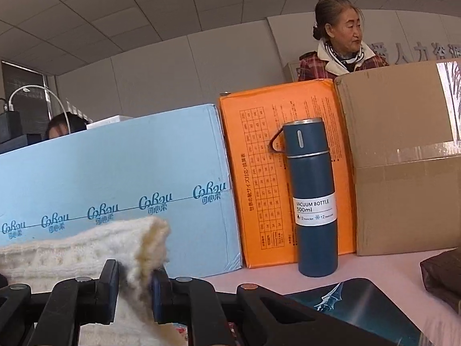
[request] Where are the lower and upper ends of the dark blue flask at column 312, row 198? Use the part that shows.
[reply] column 318, row 276 and column 298, row 120
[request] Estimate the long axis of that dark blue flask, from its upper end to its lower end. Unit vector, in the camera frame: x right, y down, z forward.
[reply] (0.20, 0.98, 0.07)
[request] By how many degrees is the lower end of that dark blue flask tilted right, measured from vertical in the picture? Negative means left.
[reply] 7
